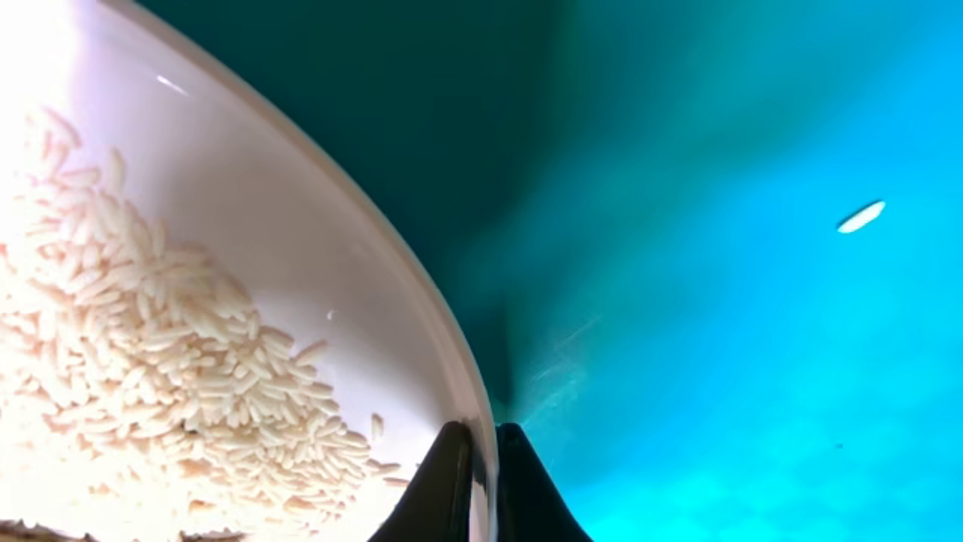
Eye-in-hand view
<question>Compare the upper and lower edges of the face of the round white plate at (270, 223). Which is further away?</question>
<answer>lower</answer>
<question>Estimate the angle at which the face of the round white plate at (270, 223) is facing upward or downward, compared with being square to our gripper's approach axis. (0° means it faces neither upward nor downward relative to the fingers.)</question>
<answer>down by 2 deg</answer>
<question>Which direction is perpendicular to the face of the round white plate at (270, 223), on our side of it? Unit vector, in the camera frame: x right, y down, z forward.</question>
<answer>(-0.02, 0.48, -0.88)</answer>
